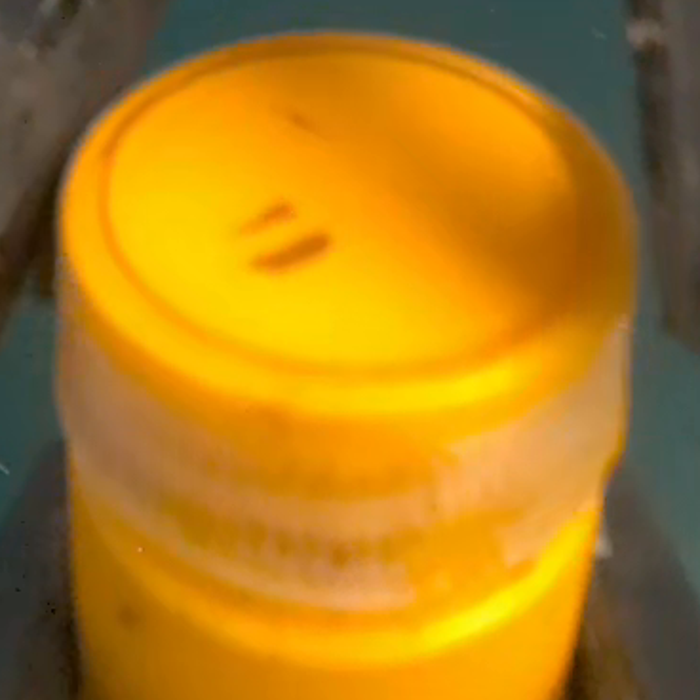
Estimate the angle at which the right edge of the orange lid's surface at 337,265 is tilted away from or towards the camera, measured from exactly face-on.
away by 3 degrees

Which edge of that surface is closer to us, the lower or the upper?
lower

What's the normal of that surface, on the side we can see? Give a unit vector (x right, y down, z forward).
x=0.05, y=-0.64, z=-0.76

